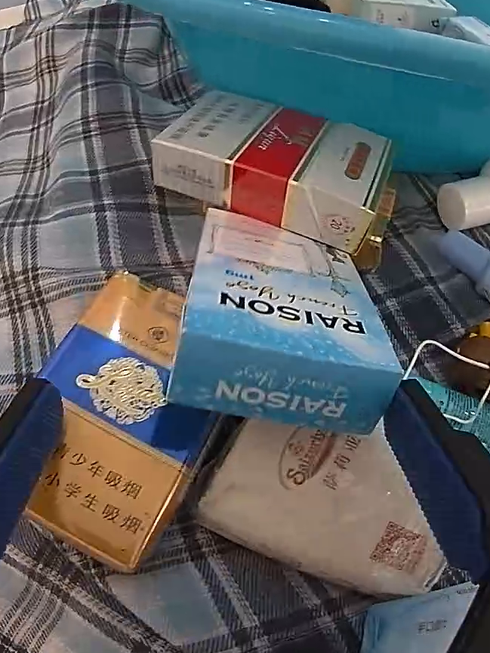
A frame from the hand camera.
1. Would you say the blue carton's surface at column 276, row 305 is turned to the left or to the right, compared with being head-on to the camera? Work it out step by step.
Normal (right, down, forward): [0.22, -0.82, -0.53]
Result: to the right
